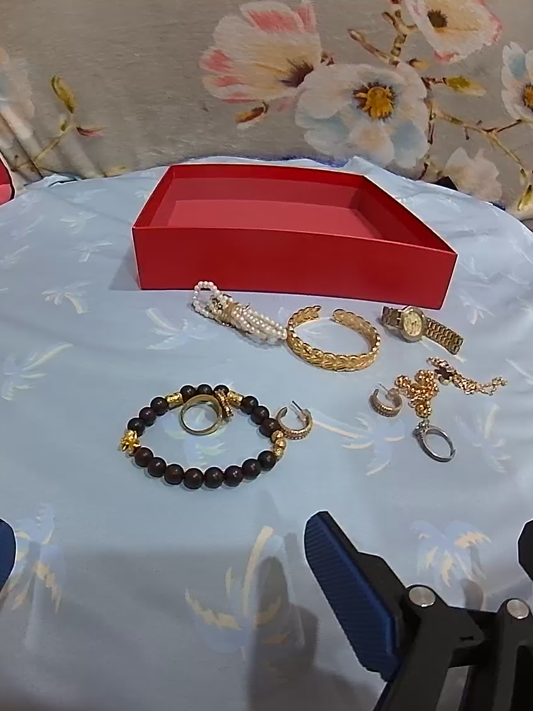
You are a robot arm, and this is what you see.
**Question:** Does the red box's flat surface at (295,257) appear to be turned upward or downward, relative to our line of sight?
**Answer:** Downward.

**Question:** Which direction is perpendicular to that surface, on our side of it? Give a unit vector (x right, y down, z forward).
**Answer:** (0.06, 0.63, -0.77)

